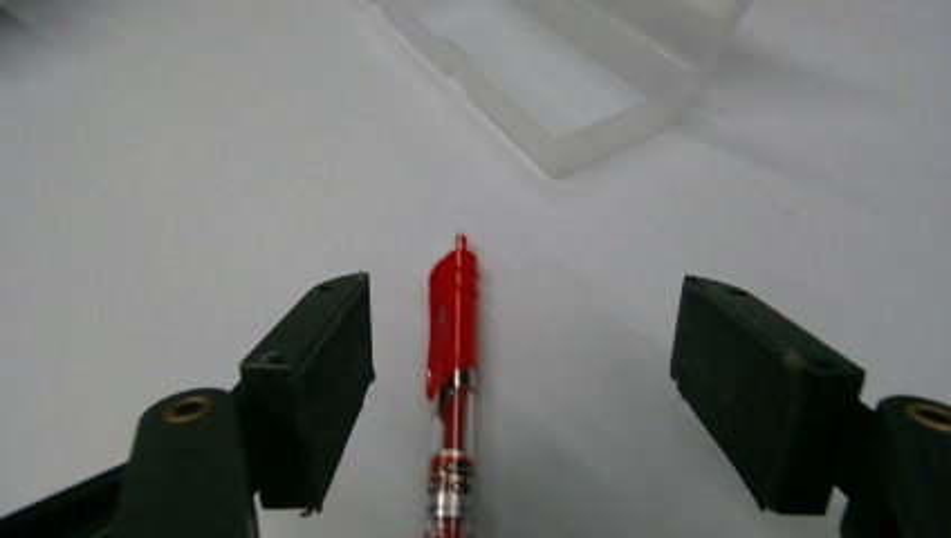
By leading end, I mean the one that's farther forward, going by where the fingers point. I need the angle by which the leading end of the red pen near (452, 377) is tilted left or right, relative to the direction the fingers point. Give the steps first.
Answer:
Ends: upper (456, 236); lower (448, 537)
Axis, lower to upper (right, down, forward): (0.00, -0.81, 0.58)
Fingers: (-0.01, -0.31, 0.95)
Result: 0°.
